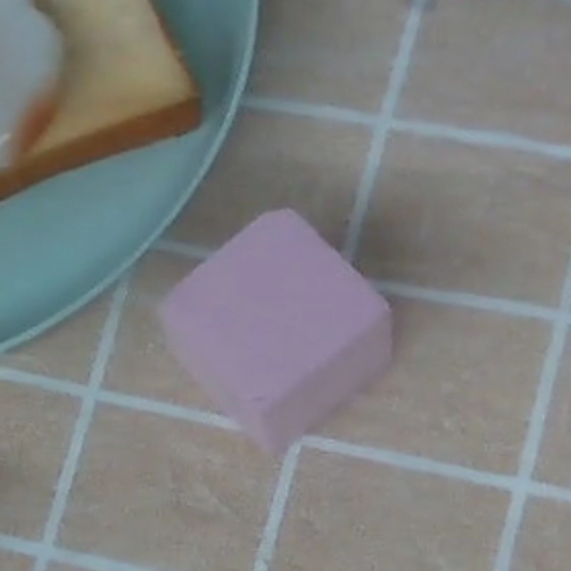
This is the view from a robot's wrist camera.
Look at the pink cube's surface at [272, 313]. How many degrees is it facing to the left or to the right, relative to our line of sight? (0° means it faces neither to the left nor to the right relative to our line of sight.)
Left by 6°
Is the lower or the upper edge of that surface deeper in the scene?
Upper
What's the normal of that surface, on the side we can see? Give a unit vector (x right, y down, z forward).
(-0.09, -0.38, -0.92)
